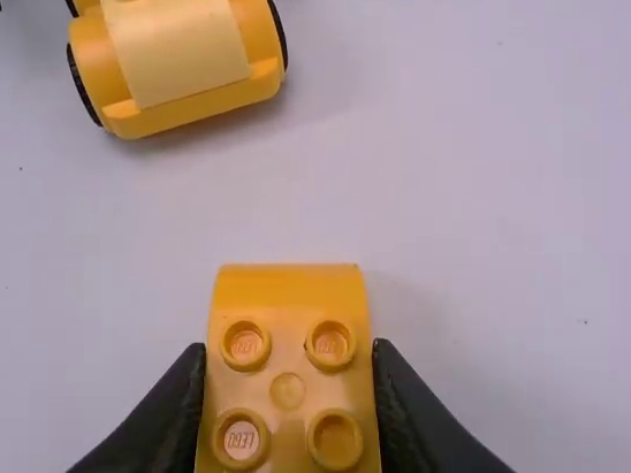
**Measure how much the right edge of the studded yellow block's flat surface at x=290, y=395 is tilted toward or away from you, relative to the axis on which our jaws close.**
0 degrees.

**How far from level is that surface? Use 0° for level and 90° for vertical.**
3 degrees.

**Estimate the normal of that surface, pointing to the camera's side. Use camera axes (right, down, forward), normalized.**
[0.04, -0.42, -0.91]

